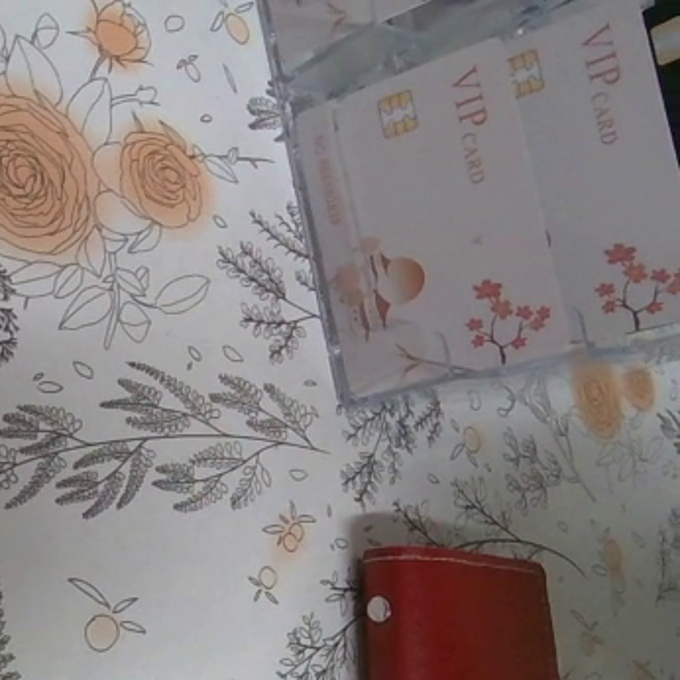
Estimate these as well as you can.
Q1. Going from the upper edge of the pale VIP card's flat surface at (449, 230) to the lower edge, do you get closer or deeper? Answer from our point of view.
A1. closer

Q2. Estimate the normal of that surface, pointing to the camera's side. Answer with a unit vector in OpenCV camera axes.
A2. (-0.11, -0.17, -0.98)

